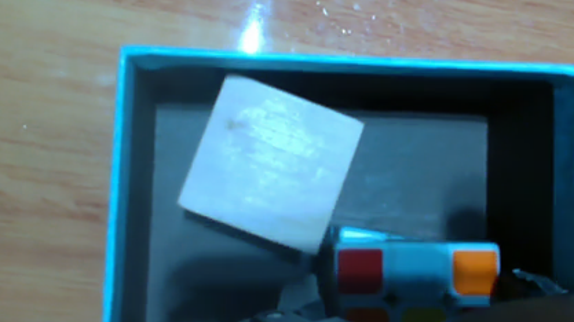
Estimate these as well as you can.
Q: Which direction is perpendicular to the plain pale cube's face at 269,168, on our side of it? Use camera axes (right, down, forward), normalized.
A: (0.08, -0.06, -0.99)
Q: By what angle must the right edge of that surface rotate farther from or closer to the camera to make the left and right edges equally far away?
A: turn it closer to the camera by 3 degrees
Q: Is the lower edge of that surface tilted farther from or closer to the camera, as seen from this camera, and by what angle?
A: closer to the camera by 3 degrees
